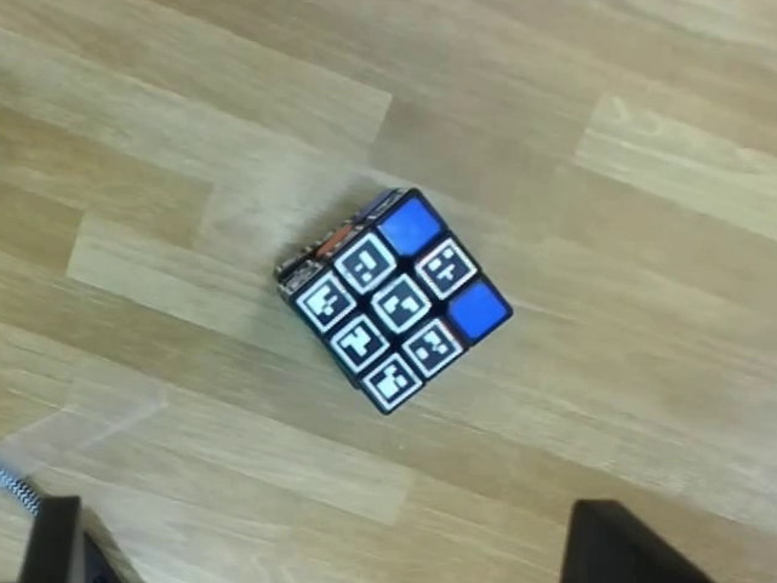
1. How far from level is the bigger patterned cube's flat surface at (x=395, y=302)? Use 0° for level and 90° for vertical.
2°.
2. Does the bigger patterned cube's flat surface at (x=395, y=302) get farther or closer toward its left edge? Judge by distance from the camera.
Closer.
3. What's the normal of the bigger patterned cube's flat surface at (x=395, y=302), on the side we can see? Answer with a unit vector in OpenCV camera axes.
[0.22, 0.10, -0.97]
